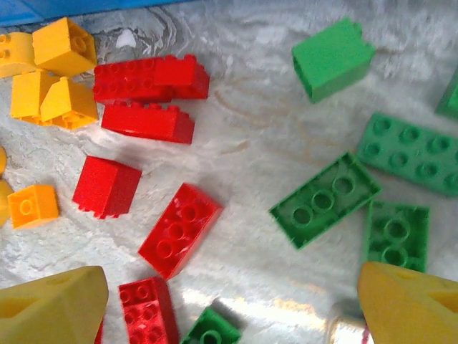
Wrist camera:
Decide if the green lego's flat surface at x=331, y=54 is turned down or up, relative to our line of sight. up
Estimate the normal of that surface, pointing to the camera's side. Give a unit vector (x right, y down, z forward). x=-0.28, y=-0.09, z=-0.96
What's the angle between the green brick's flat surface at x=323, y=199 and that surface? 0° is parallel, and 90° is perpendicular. 2 degrees
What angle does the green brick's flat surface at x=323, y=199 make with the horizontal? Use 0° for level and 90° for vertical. 2 degrees
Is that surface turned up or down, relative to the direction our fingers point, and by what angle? up by 32 degrees
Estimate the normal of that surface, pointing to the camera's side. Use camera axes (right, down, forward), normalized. x=-0.31, y=-0.10, z=-0.95
